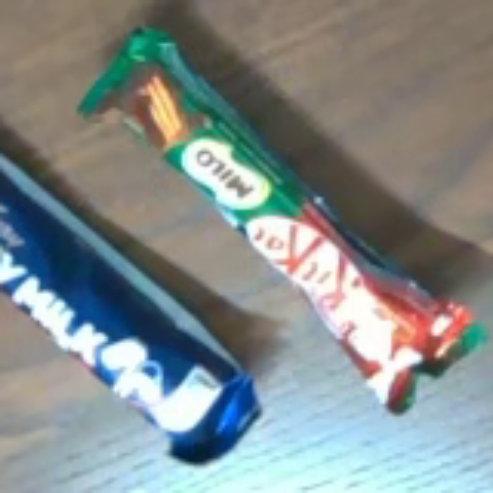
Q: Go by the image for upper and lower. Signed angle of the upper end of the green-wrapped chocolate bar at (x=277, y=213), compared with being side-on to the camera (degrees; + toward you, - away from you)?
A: -4
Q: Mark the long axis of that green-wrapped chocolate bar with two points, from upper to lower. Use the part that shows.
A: (x=115, y=50) and (x=445, y=381)
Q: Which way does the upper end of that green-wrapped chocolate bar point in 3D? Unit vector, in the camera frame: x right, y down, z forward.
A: x=-0.70, y=-0.71, z=0.07
